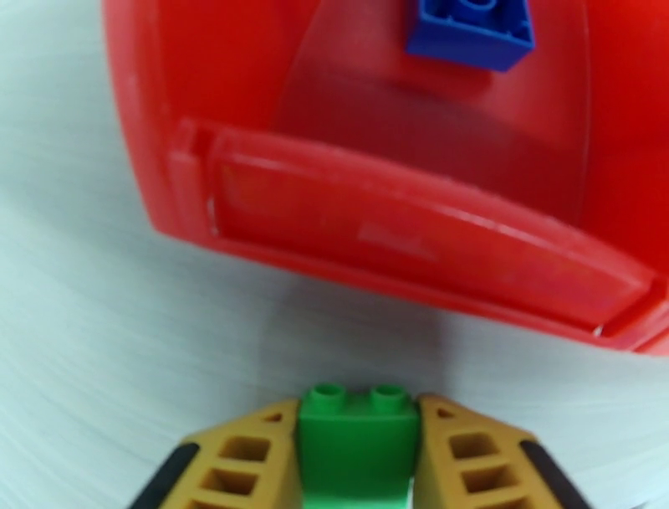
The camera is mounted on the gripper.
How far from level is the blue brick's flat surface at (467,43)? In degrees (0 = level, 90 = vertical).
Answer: 89°
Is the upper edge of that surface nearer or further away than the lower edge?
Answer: nearer
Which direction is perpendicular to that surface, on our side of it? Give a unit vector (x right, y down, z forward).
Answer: (-0.09, 0.99, 0.06)
